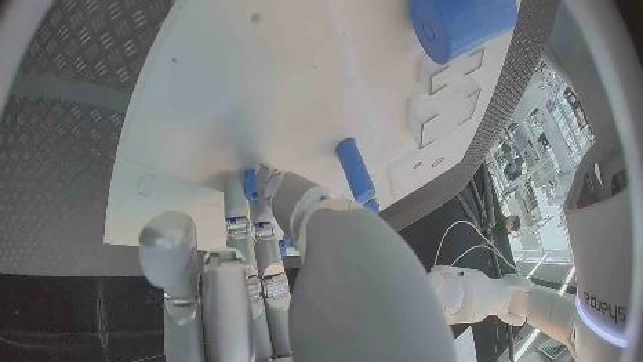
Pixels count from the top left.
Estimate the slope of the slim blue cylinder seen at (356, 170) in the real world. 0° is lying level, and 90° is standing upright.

87°

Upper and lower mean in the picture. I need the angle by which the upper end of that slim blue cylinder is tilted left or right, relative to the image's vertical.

23° left

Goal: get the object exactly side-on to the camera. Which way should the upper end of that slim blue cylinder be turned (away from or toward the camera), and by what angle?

Turn it 28° toward the camera

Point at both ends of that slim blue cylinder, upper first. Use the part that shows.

(342, 141) and (368, 201)

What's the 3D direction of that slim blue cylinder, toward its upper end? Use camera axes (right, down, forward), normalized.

x=-0.35, y=-0.80, z=0.49

